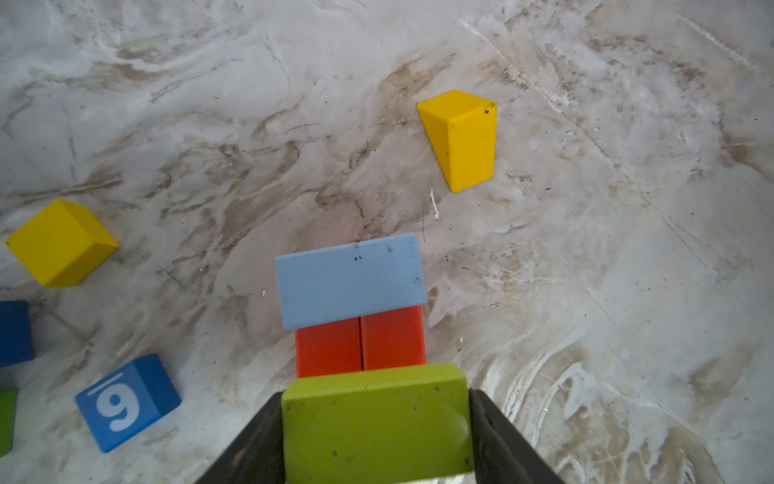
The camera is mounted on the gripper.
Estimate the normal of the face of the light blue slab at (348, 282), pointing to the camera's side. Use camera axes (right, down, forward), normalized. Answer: x=0.07, y=-0.14, z=-0.99
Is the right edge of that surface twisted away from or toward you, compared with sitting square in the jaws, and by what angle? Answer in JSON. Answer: {"direction": "away", "degrees": 3}
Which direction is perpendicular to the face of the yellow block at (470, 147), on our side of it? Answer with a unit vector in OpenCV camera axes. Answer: x=0.31, y=0.55, z=-0.77
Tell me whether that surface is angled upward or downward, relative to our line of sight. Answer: down
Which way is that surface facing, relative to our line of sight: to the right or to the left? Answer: right
